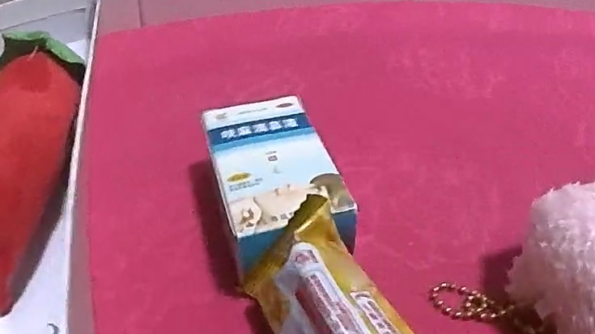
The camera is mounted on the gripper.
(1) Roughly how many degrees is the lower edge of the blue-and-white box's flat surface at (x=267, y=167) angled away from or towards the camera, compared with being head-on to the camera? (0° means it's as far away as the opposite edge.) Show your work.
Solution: Normal (right, down, forward): [-0.01, -0.77, -0.64]
Result: Towards the camera by 51°
